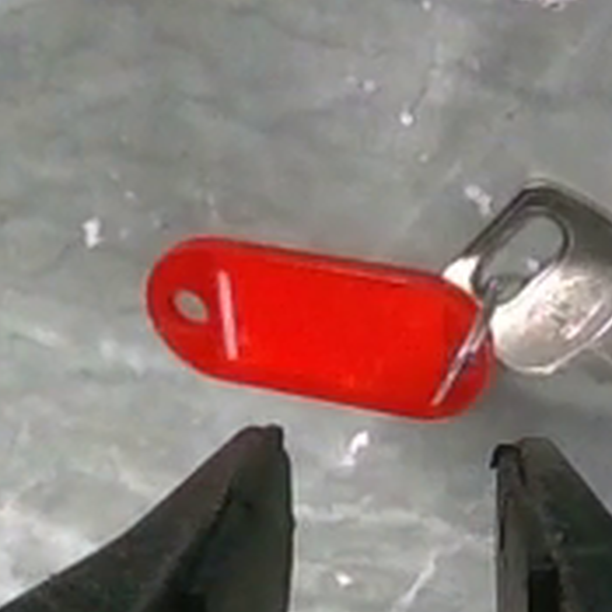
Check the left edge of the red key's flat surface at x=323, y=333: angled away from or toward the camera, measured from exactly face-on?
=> away
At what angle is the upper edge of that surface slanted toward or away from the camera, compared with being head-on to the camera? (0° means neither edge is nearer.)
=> 33 degrees toward
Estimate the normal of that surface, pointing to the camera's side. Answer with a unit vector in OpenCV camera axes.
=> [-0.35, 0.49, -0.80]
